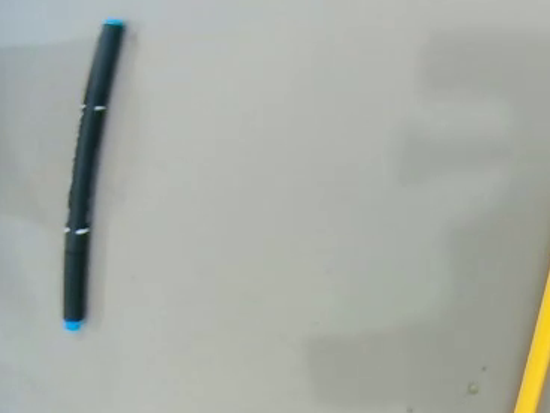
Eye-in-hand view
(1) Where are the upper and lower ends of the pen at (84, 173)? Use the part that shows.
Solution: (116, 19) and (74, 329)
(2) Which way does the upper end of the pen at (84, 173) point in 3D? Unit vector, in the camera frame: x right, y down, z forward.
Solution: x=0.20, y=-0.96, z=-0.22
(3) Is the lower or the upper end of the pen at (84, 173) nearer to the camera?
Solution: Upper.
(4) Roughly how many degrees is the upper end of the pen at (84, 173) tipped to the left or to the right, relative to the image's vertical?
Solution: Right by 8 deg.
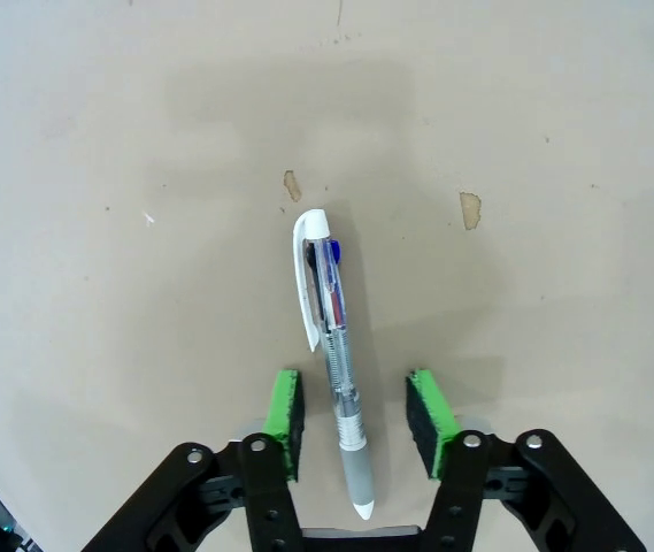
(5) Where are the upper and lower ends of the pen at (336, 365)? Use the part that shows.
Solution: (304, 211) and (370, 518)
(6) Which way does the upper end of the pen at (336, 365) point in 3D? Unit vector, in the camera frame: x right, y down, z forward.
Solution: x=-0.19, y=-0.94, z=-0.28
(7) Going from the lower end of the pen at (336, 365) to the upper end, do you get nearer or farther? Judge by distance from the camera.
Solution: Nearer.
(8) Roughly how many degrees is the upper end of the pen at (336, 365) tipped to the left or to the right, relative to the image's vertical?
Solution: Left by 12 deg.
